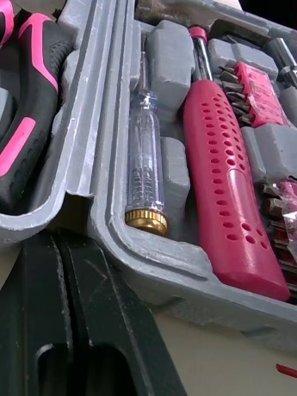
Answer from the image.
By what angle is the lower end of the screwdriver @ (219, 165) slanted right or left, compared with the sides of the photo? 12 degrees right
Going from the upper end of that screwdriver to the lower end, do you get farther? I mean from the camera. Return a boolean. False
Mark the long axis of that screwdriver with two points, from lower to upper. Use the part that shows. (246, 302) and (190, 28)
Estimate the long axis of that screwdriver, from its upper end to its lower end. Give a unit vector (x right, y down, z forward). x=0.01, y=0.74, z=-0.68
